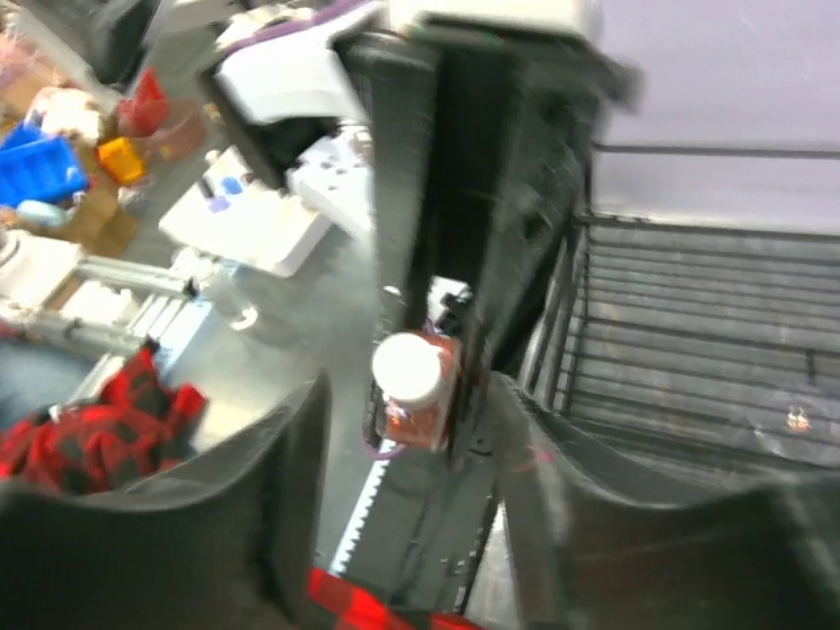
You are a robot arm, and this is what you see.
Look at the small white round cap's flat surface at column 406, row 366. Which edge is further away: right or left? left
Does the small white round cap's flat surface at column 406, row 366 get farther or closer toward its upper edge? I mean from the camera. farther
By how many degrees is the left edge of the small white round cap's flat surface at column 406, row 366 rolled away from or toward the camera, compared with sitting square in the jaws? away by 14°
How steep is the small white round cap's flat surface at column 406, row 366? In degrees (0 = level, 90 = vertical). 9°
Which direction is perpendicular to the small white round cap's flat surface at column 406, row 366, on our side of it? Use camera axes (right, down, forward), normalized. [-0.24, -0.43, -0.87]
